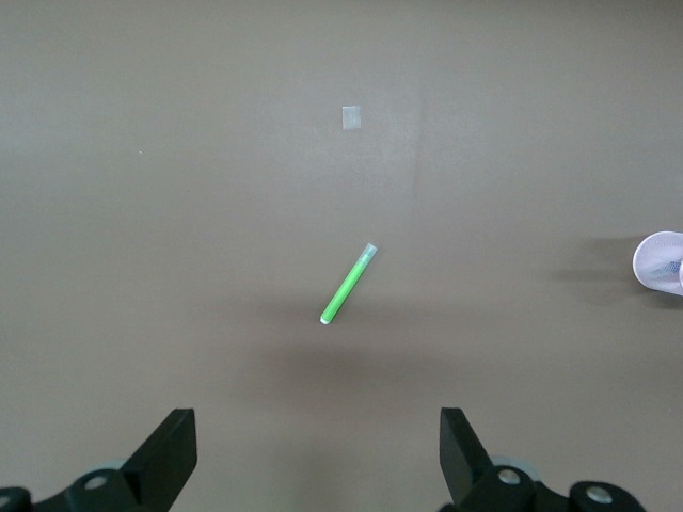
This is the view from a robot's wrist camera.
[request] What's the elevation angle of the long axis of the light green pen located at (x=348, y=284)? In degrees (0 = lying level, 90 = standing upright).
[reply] 2°
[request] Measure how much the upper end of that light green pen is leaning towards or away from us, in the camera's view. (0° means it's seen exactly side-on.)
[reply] 8° towards
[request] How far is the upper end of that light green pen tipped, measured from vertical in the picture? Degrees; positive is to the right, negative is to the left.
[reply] 33
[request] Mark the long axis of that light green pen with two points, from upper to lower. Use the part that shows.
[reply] (x=373, y=245) and (x=322, y=323)
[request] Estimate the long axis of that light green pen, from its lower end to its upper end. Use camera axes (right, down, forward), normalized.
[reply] (0.54, -0.84, -0.09)
